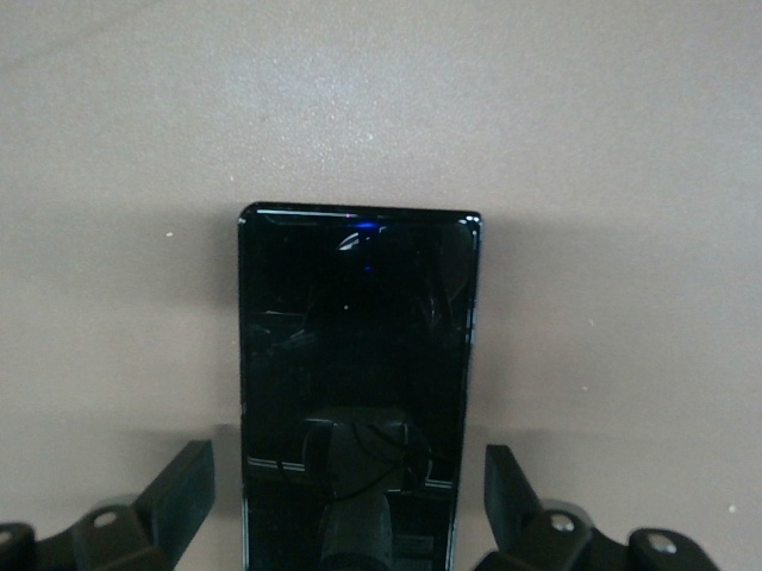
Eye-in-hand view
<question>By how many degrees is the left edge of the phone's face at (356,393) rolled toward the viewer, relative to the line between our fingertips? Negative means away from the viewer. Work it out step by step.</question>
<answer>Normal (right, down, forward): [0.00, 0.21, -0.98]
Line between the fingertips: [1.00, -0.01, 0.00]
Result: 0</answer>
